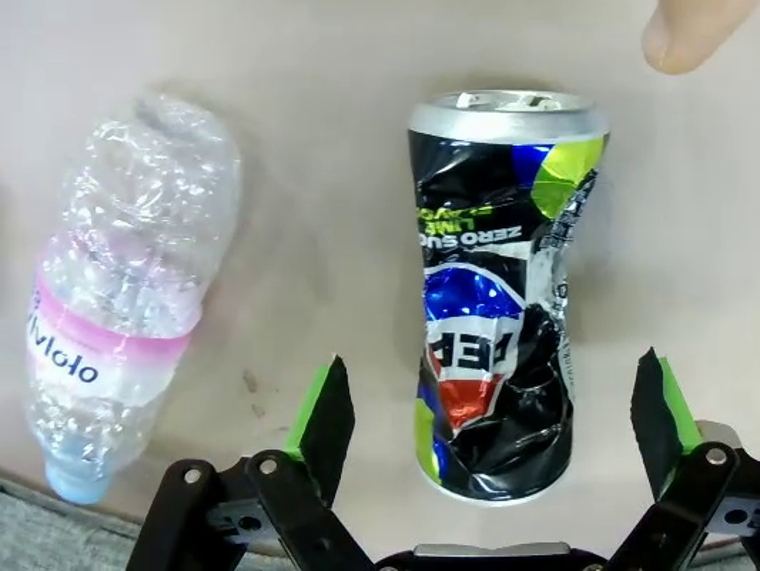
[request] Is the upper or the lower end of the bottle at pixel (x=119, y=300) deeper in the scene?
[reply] lower
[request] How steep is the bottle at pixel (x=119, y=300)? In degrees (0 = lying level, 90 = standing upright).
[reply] 6 degrees
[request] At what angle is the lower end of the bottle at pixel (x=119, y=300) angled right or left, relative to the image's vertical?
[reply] left by 17 degrees
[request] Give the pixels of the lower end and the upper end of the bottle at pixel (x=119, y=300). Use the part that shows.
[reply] (x=76, y=503) and (x=194, y=105)
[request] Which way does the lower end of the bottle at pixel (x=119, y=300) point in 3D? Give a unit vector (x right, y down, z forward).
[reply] x=-0.48, y=0.82, z=0.31
